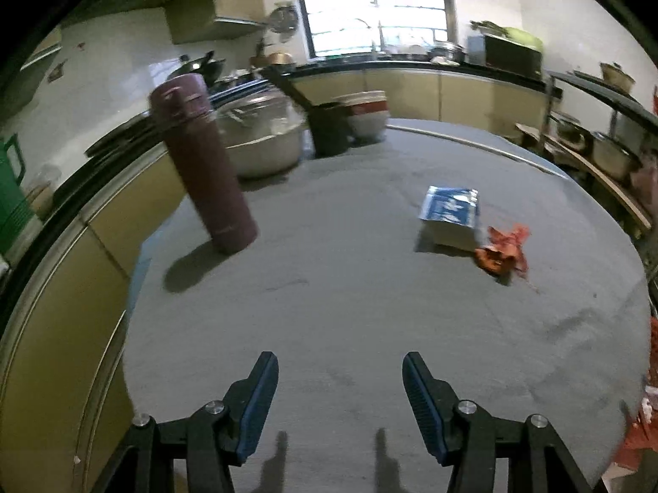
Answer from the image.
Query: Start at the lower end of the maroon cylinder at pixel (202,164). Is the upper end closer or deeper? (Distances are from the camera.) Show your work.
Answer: Ends: upper (170,79); lower (242,249)
Axis, lower to upper (right, down, forward): x=-0.14, y=-0.72, z=-0.68
Result: Closer
